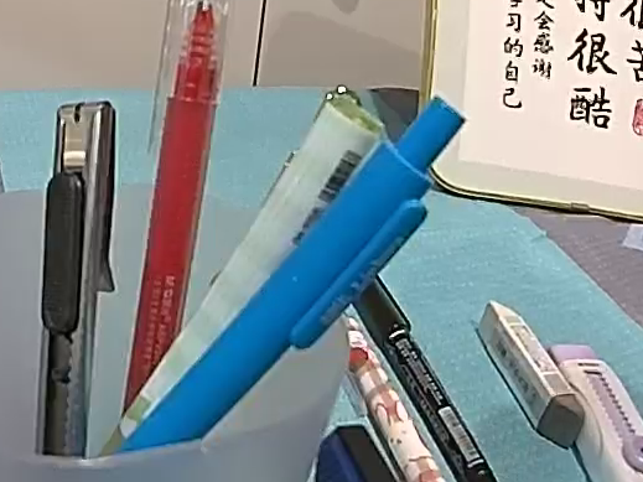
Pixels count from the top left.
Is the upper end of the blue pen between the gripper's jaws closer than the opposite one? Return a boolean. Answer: true
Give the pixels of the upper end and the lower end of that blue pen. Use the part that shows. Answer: (455, 111) and (137, 466)
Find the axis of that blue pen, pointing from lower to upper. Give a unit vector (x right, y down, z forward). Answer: (0.65, -0.74, -0.20)
